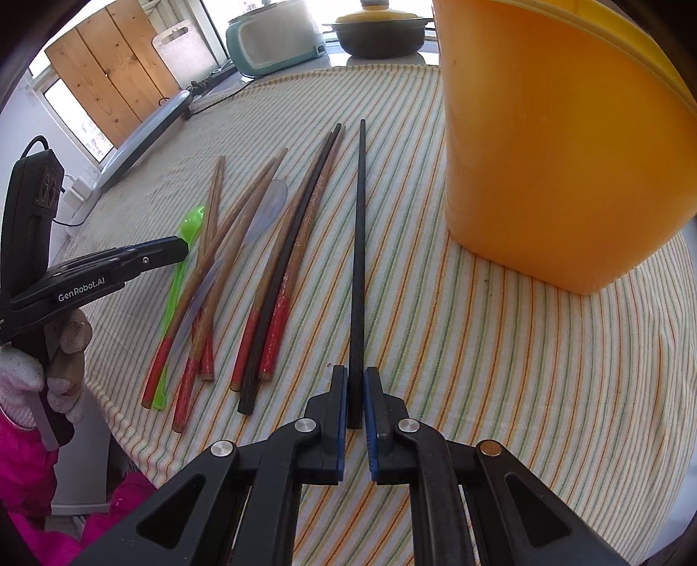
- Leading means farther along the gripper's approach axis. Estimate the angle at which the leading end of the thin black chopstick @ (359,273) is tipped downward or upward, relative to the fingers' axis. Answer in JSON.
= {"direction": "up", "degrees": 52}
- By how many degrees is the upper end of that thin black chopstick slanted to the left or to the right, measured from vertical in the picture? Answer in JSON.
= {"direction": "right", "degrees": 2}
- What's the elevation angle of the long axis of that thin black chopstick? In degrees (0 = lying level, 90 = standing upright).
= 1°.
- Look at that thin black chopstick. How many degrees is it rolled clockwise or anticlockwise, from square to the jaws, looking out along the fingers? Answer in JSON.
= {"direction": "clockwise", "degrees": 3}
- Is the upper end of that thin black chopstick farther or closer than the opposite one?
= Farther.
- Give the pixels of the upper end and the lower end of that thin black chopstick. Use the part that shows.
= (362,119) and (353,429)
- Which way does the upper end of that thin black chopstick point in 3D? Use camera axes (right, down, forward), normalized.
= x=0.04, y=-0.89, z=0.45
